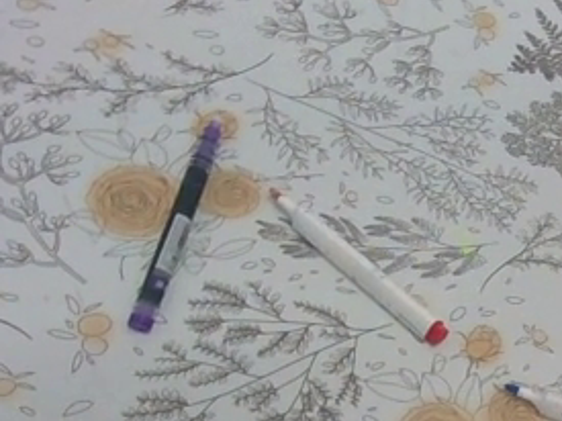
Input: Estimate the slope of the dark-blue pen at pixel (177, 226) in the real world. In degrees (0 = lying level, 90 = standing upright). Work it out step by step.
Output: Ends: upper (218, 122); lower (138, 330)
Axis, lower to upper (right, down, forward): (0.28, -0.81, 0.51)
Up: (-0.07, -0.54, -0.84)
Result: 0°.
